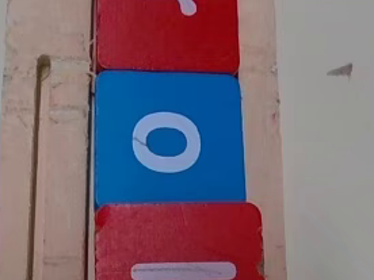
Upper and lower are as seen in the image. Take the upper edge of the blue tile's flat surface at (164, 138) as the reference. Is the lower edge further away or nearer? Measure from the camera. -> Nearer
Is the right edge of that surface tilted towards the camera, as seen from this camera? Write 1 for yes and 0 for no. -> 0
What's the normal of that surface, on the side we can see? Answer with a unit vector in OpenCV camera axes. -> (0.19, -0.37, -0.91)
